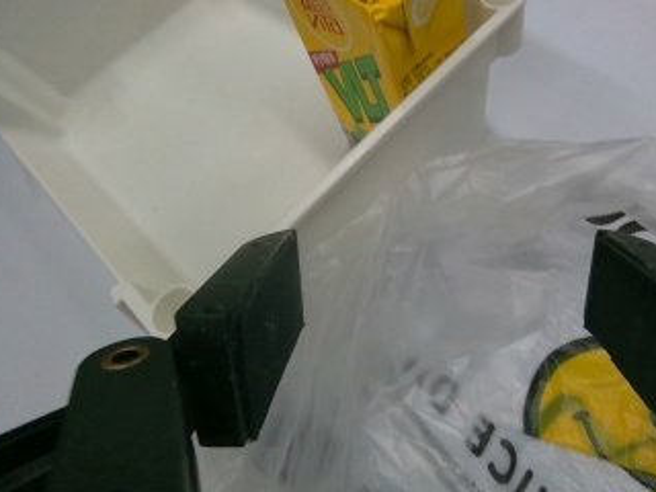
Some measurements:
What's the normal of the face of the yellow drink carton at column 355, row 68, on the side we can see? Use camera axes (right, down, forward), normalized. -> [-0.68, 0.71, -0.17]
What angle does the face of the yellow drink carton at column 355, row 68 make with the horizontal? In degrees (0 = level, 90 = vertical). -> 85°
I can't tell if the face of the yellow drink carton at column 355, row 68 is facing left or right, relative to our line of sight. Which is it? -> left
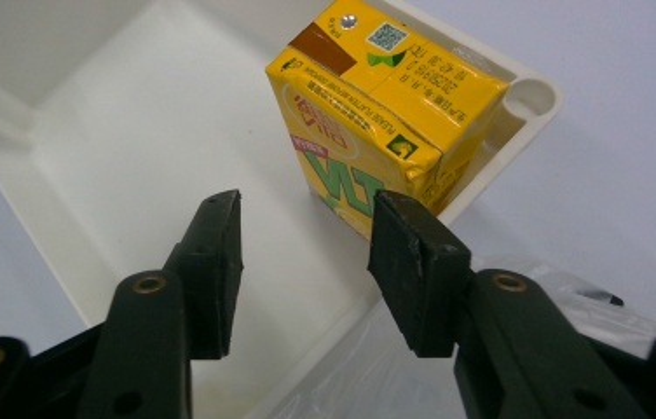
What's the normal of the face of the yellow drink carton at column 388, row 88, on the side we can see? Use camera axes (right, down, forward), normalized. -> [-0.12, -0.31, -0.94]
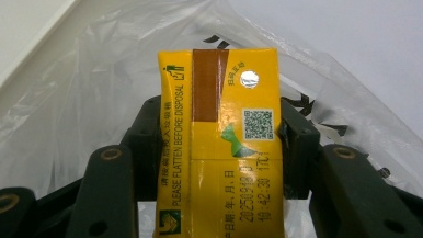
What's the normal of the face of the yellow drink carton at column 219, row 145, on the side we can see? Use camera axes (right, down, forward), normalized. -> [0.01, -0.18, -0.98]
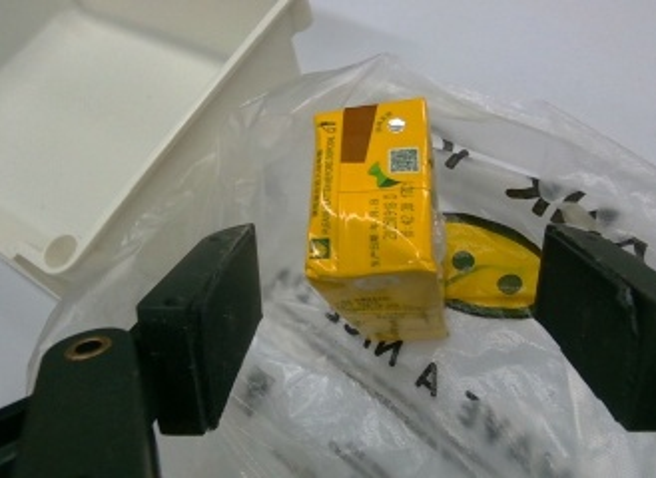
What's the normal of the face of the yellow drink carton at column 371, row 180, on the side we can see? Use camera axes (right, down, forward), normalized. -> [-0.23, -0.41, -0.88]
